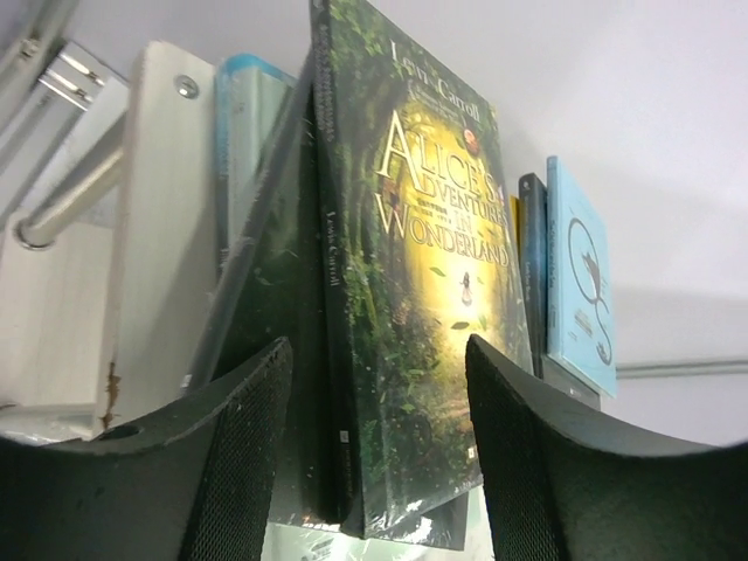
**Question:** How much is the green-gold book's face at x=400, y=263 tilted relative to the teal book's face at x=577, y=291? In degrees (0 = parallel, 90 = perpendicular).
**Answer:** 1°

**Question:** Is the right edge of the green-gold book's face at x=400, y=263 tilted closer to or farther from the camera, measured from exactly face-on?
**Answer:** Farther from the camera

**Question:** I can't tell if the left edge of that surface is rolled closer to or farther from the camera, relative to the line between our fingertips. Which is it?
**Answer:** Closer to the camera

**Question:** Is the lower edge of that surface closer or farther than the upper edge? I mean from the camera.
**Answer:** Closer

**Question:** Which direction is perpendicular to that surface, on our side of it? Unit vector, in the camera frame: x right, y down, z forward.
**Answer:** (0.73, -0.18, -0.66)

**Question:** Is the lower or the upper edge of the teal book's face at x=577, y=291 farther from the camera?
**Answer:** The upper edge

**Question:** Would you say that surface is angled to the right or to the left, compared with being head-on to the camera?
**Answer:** To the right

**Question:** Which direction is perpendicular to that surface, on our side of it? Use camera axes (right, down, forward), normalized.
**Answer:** (0.72, -0.18, -0.67)

